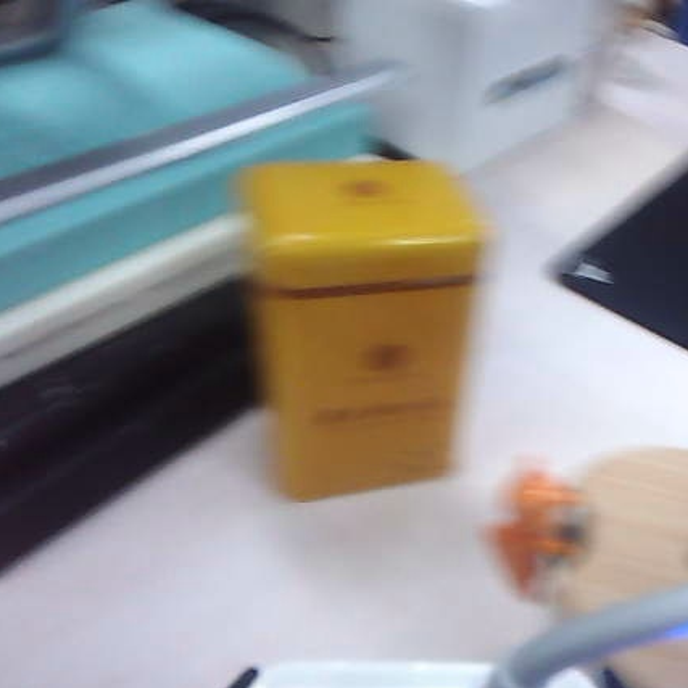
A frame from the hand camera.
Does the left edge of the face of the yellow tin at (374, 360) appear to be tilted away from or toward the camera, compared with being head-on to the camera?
Toward the camera.

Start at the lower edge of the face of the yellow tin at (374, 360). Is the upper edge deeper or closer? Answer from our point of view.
Closer.

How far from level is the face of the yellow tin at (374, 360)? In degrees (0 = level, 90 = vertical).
90°.

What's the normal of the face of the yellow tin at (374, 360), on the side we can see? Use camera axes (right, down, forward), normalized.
x=0.17, y=0.64, z=-0.75

